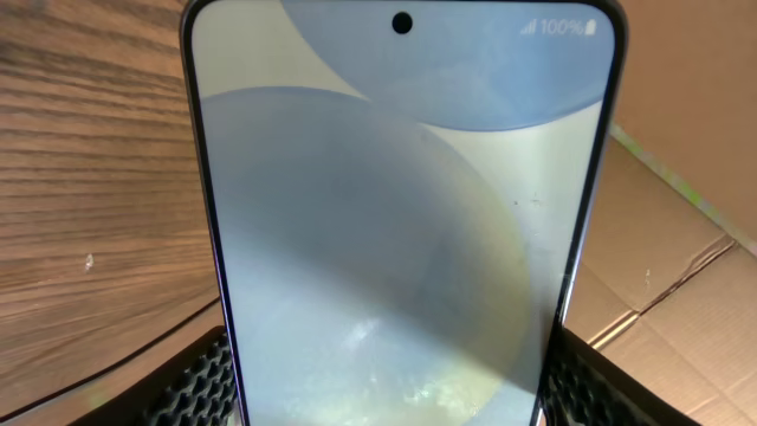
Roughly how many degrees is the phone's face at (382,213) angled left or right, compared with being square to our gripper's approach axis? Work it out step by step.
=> Normal (right, down, forward): x=-0.03, y=0.38, z=-0.93
Fingers: x=0.01, y=-0.44, z=0.90
Result: 1° left
